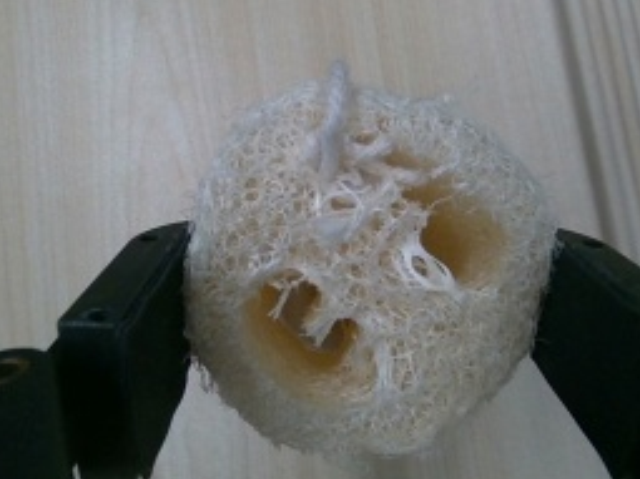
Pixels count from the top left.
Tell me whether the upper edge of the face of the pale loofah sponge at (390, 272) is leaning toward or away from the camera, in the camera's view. Toward
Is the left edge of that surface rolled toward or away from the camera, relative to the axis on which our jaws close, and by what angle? 0 degrees
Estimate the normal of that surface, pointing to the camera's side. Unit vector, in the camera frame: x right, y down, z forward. [0.03, 0.16, -0.99]
